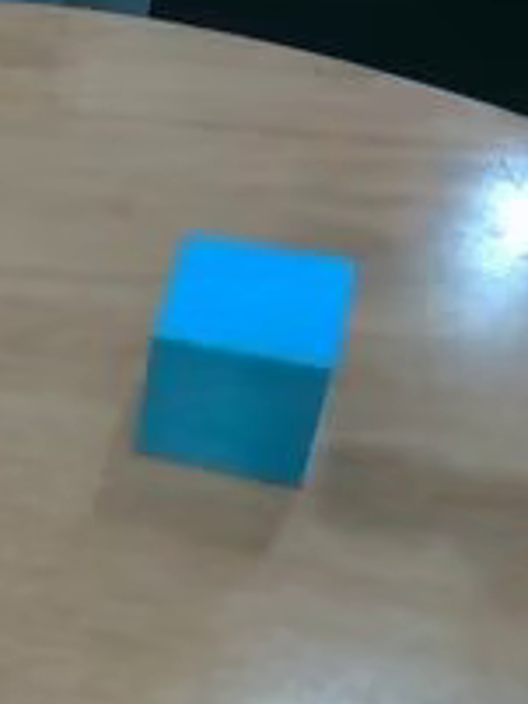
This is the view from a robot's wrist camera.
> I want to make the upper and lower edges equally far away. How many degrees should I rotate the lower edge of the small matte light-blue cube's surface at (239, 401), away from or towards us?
Turn it towards us by 43 degrees
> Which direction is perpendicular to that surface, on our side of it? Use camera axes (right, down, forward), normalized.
[-0.14, 0.66, -0.74]
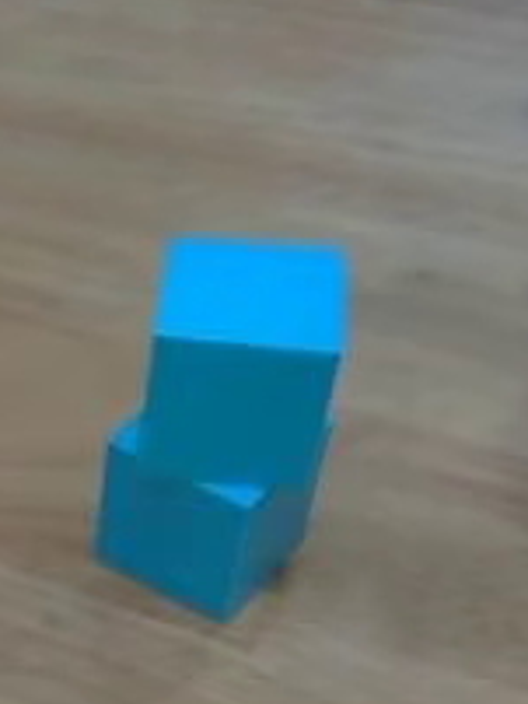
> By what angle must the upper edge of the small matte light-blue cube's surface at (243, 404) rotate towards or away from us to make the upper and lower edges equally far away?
Turn it away from us by 38 degrees
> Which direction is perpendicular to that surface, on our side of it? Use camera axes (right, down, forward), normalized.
[-0.05, 0.58, -0.81]
